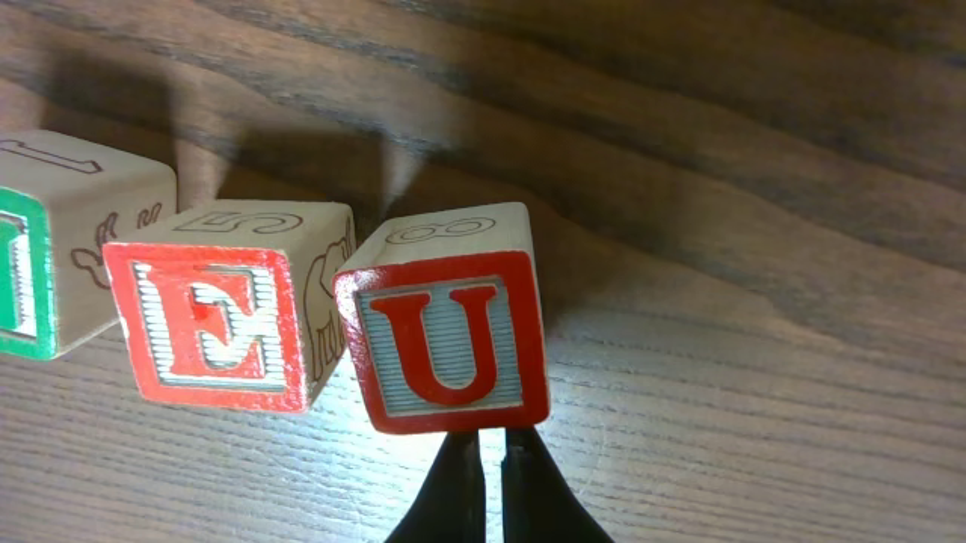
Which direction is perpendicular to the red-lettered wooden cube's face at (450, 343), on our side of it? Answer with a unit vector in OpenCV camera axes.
(-0.03, 0.32, -0.95)
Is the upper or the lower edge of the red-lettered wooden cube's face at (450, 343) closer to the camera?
upper
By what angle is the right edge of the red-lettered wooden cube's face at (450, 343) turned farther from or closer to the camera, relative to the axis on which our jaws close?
closer by 2 degrees
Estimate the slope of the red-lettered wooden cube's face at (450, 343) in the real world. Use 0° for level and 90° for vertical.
2 degrees
